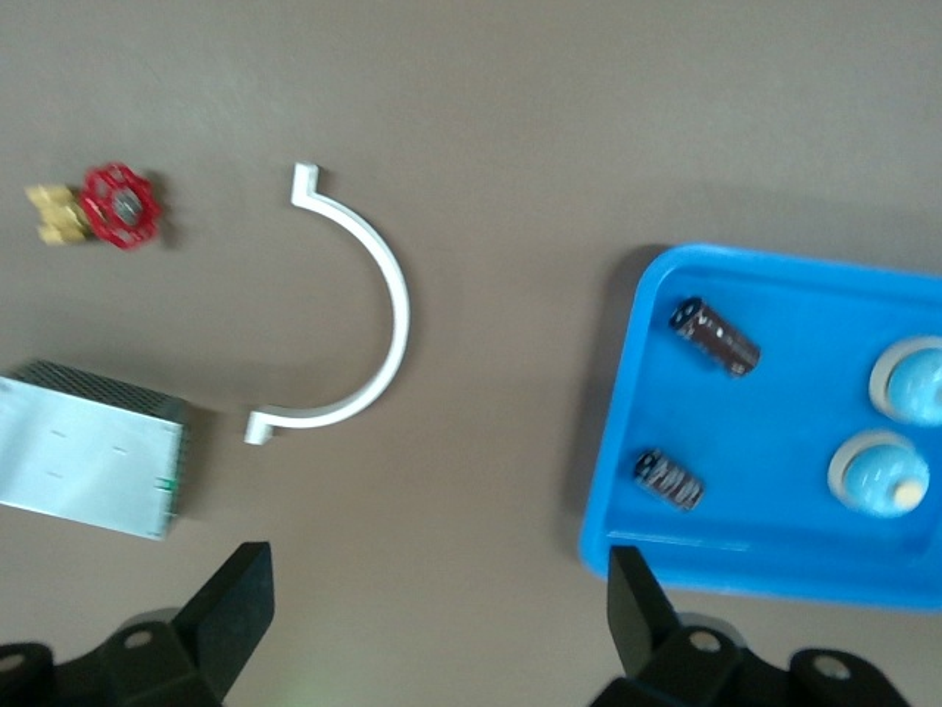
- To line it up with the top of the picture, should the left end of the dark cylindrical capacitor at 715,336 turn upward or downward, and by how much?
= Turn it 39 deg downward
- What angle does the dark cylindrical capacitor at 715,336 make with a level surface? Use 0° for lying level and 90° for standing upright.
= 3 deg
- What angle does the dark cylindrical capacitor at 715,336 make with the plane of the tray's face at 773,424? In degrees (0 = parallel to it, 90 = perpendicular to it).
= 2 deg
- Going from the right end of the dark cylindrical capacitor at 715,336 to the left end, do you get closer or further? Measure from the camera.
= Closer
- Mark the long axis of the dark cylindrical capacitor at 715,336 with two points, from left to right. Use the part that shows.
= 678,306 and 754,367
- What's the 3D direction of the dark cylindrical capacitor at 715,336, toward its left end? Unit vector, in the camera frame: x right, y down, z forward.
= [-0.80, -0.58, -0.14]
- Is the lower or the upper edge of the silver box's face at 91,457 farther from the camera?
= The lower edge
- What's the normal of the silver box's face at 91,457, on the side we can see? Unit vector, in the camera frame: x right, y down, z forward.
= [0.02, 0.28, -0.96]
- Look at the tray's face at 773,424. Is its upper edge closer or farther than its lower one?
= Closer
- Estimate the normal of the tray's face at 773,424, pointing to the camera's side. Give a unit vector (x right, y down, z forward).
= [0.02, 0.28, -0.96]
